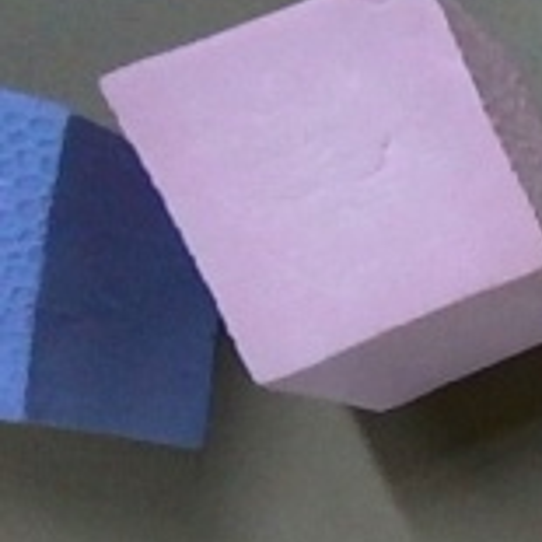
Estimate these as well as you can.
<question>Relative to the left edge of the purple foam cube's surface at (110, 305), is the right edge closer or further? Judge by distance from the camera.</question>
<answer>further</answer>
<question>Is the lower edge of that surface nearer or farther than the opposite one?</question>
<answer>farther</answer>
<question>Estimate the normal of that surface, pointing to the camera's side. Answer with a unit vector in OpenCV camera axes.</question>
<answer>x=0.88, y=0.17, z=-0.45</answer>
